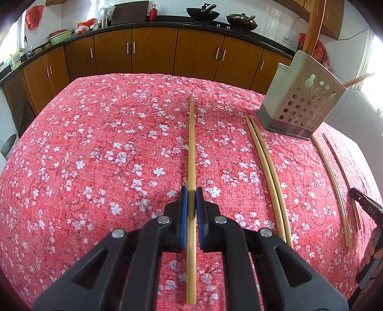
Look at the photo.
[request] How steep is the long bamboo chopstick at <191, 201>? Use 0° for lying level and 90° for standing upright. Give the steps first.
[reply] Ends: upper <191, 94>; lower <191, 305>
Axis, lower to upper (right, down, forward): [0.00, -0.78, 0.62]
Up: [0.16, -0.62, -0.77]
Result: 0 degrees
